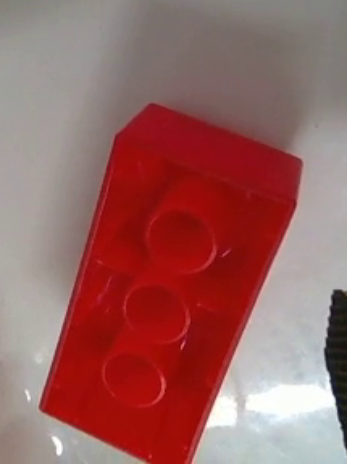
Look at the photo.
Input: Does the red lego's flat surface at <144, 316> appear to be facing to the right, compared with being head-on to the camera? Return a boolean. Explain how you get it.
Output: Normal (right, down, forward): x=-0.22, y=0.50, z=-0.84
Result: false
